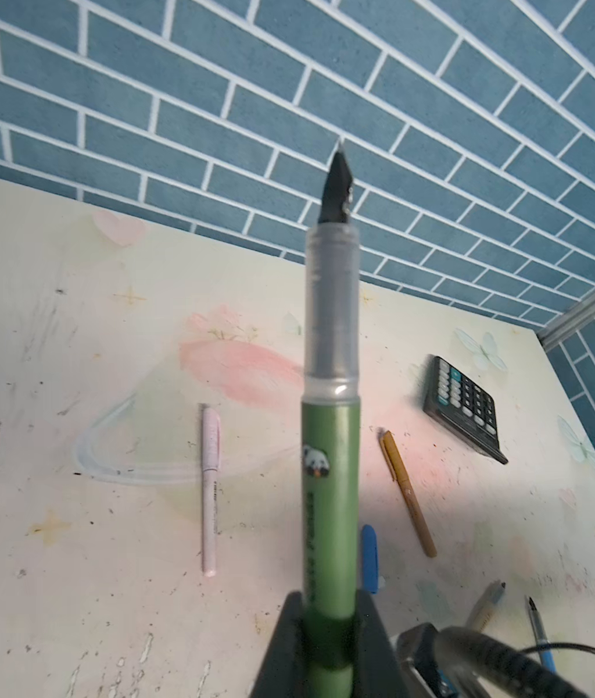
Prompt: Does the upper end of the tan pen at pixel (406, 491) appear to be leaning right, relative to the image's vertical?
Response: no

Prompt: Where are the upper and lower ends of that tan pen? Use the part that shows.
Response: (382, 432) and (433, 557)

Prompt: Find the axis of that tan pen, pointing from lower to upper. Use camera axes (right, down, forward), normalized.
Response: (-0.32, -0.84, 0.44)

